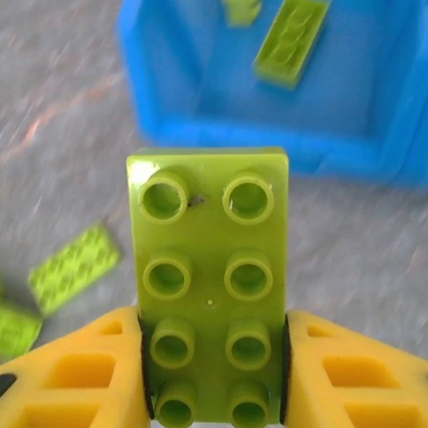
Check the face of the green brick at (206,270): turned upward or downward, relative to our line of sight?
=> downward
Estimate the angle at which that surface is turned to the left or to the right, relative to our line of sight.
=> to the left by 6°
